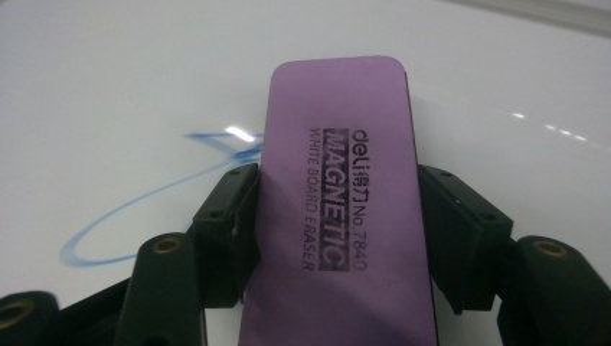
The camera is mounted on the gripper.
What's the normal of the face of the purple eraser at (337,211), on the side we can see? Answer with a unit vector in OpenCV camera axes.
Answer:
[-0.13, -0.35, -0.93]
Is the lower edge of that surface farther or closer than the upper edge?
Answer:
Closer
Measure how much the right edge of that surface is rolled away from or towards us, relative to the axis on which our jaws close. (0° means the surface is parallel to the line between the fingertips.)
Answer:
8 degrees towards us
